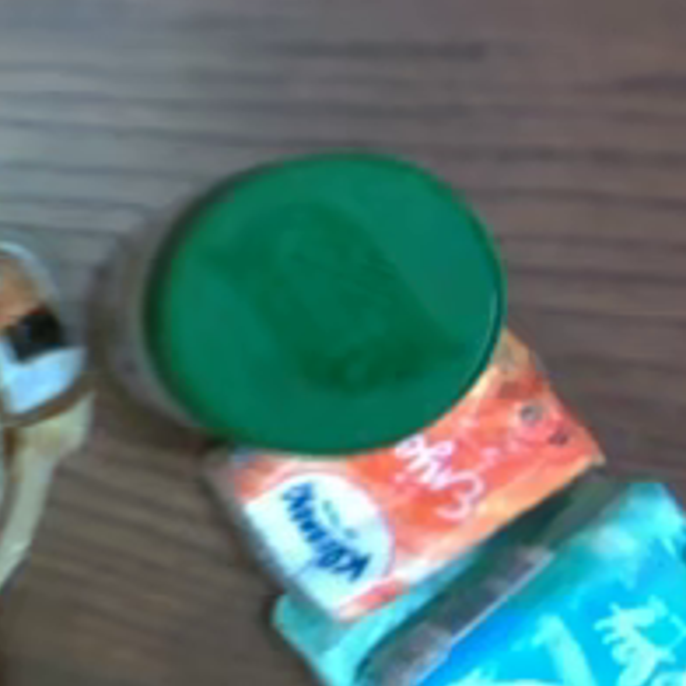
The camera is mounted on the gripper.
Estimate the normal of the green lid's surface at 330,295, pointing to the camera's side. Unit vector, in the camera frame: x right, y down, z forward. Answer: x=0.31, y=0.05, z=-0.95
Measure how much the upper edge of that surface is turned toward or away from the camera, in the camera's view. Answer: 1° toward
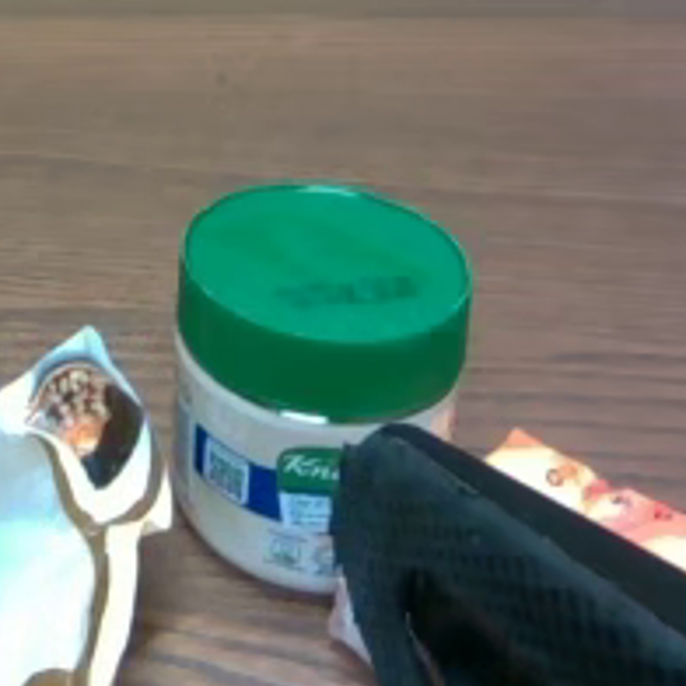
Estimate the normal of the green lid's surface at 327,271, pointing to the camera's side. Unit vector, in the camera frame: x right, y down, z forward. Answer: x=0.10, y=-0.77, z=-0.63
